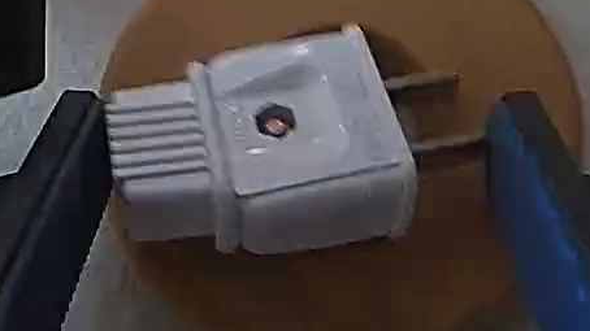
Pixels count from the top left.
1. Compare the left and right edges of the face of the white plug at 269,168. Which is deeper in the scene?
left
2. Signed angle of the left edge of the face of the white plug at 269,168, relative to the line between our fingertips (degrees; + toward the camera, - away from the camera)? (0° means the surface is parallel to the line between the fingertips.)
-7
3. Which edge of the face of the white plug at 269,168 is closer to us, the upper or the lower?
lower
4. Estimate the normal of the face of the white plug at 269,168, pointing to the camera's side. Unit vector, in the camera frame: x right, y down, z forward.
(-0.13, -0.32, -0.94)
